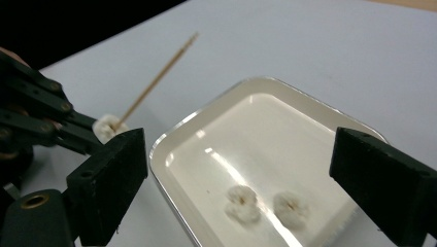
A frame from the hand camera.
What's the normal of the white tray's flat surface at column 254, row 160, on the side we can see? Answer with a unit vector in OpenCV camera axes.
x=-0.21, y=-0.66, z=-0.72
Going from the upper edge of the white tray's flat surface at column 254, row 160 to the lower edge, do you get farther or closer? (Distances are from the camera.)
Closer.
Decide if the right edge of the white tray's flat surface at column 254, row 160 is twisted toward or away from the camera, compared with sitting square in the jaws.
Toward the camera.
